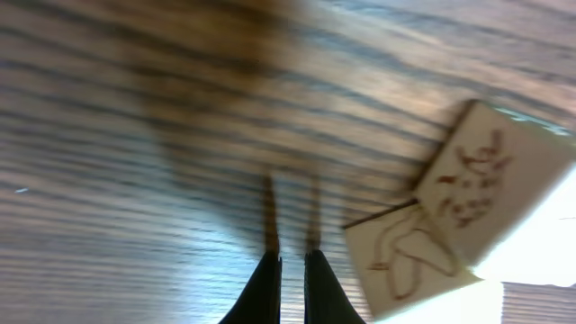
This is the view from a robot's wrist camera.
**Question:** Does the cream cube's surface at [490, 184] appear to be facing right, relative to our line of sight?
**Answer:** no

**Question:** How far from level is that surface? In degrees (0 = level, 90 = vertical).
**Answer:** 86°

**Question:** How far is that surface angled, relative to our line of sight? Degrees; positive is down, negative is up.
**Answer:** -10

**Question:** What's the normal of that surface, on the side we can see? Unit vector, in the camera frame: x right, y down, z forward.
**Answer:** x=-0.93, y=-0.18, z=-0.33

